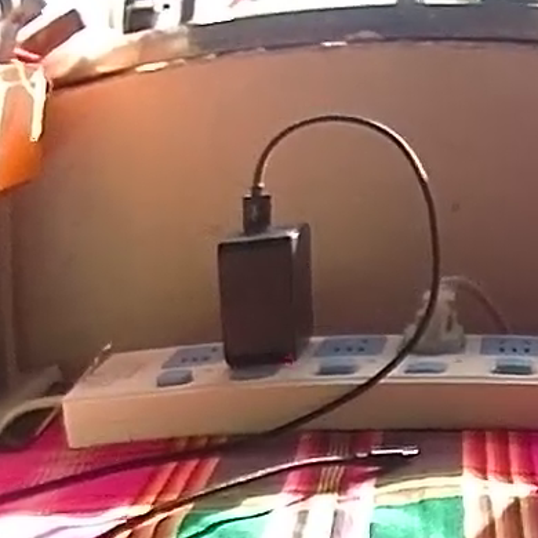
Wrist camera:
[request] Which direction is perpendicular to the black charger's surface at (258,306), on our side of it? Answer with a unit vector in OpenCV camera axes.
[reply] [-0.20, 0.23, -0.95]
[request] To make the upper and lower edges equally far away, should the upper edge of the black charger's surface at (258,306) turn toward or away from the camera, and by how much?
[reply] Turn it away from the camera by 16°
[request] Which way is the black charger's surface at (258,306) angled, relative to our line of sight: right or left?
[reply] Left
